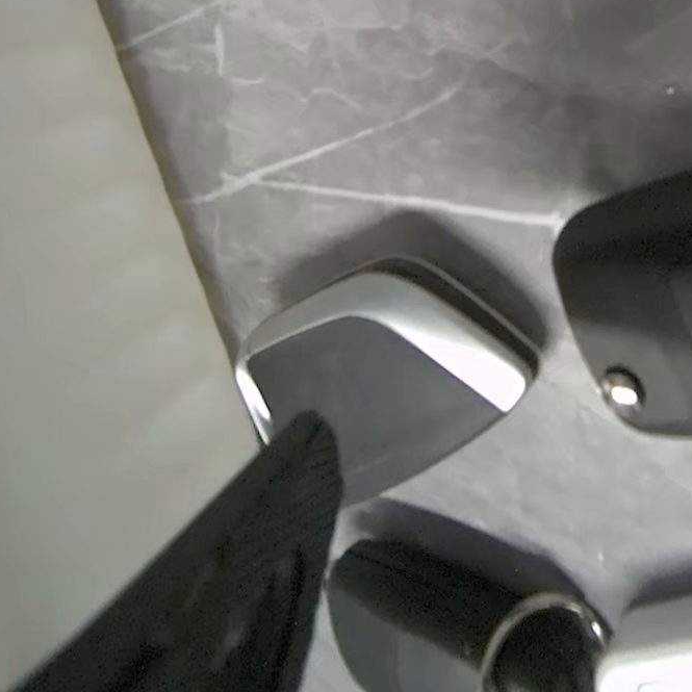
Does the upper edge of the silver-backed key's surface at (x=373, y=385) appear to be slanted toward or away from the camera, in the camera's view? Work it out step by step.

Normal (right, down, forward): (-0.63, 0.52, -0.57)
Result: toward

